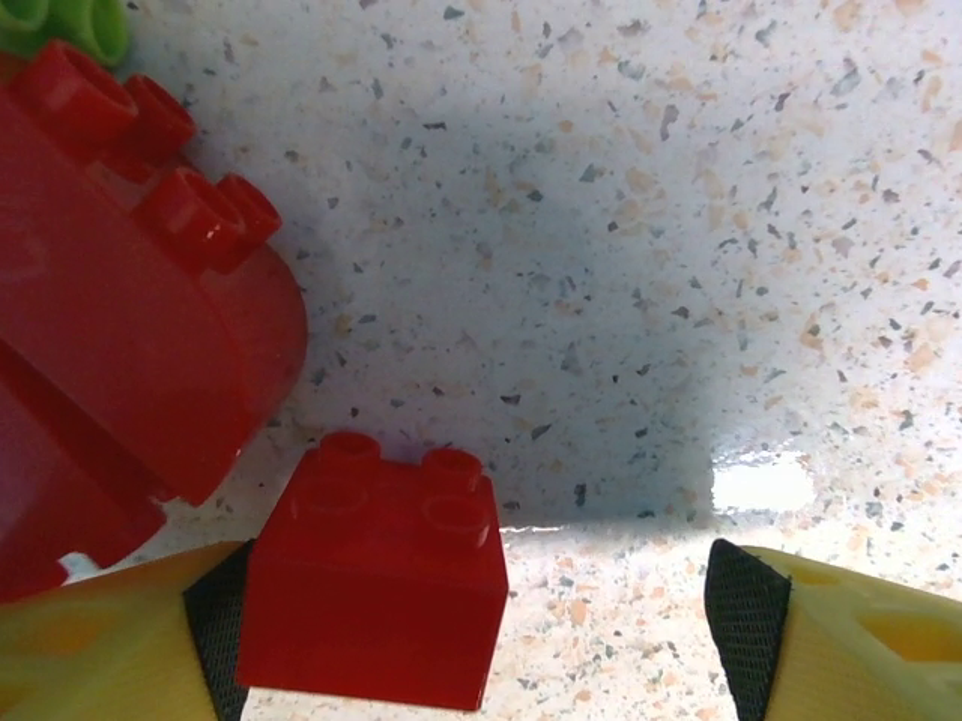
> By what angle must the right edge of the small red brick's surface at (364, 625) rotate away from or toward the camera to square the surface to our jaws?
Turn it toward the camera by 3°
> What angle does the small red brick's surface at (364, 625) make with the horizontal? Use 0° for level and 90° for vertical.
1°
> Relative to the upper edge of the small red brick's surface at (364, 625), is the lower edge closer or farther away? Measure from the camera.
Farther away
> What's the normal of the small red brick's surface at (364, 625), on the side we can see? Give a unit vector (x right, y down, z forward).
(0.04, 0.25, -0.97)
